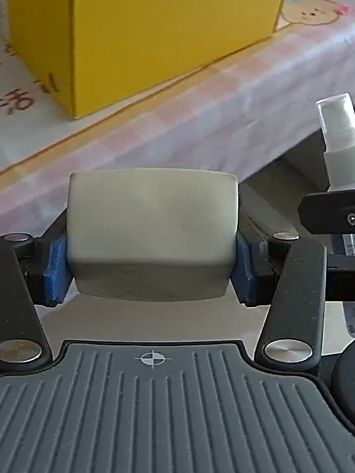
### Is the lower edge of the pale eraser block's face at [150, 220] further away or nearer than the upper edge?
Nearer.

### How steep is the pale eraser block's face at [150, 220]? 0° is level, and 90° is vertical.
19°.

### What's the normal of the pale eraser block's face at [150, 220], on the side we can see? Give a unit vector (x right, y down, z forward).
x=-0.01, y=-0.25, z=-0.97

